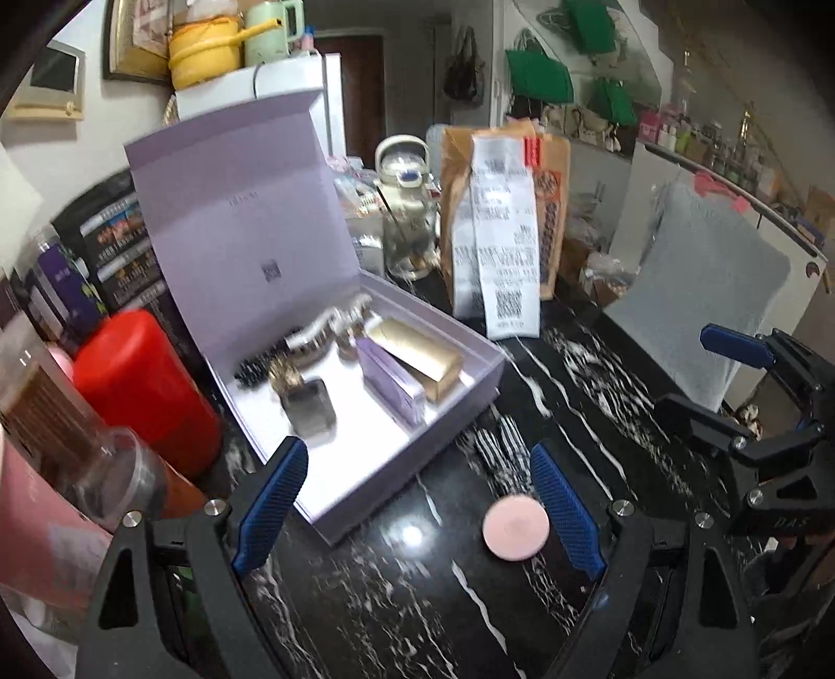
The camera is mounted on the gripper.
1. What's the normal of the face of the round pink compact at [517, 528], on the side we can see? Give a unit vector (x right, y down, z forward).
(-0.12, -0.36, -0.92)
